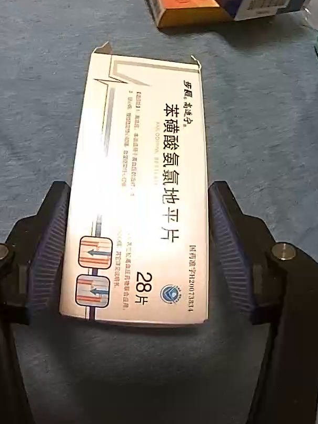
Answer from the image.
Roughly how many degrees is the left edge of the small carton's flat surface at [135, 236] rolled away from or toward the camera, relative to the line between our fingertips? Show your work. Normal (right, down, forward): [0.09, -0.20, -0.98]
Line between the fingertips: [1.00, -0.01, 0.07]
Result: Toward by 2 degrees.
